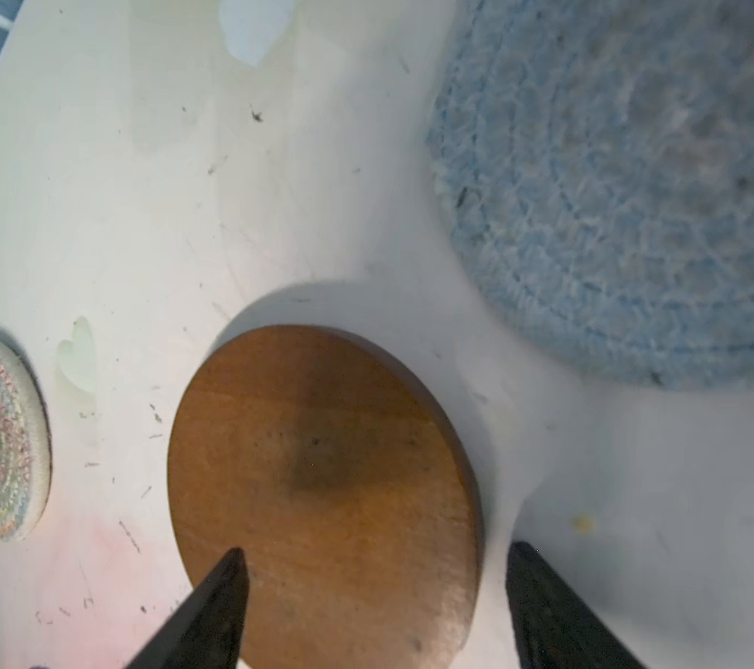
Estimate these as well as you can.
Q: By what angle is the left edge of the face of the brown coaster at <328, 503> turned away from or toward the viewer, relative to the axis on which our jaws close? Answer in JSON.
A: {"direction": "away", "degrees": 24}
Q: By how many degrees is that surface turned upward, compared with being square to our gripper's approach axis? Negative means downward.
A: 24
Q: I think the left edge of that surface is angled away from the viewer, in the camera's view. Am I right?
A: yep
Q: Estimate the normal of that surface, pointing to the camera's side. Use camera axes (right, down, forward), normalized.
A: (-0.39, 0.01, -0.92)
